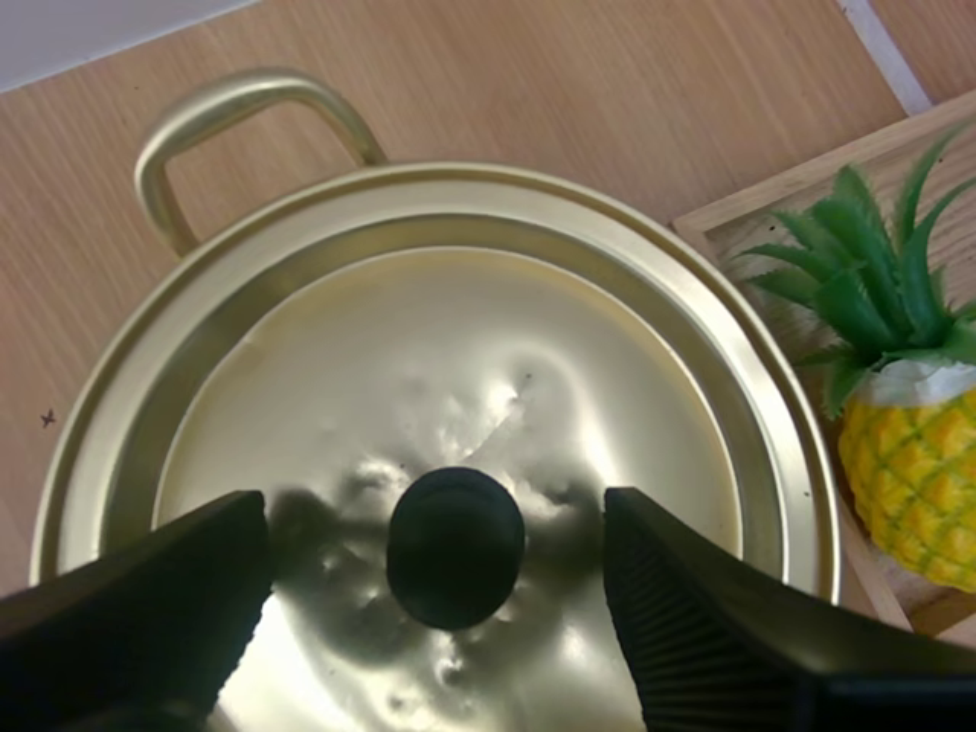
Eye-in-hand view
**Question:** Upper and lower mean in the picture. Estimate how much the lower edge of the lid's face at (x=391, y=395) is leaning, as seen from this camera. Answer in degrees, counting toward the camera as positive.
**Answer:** 8

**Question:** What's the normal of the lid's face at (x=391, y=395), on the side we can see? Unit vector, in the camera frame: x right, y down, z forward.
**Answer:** x=0.03, y=-0.19, z=-0.98

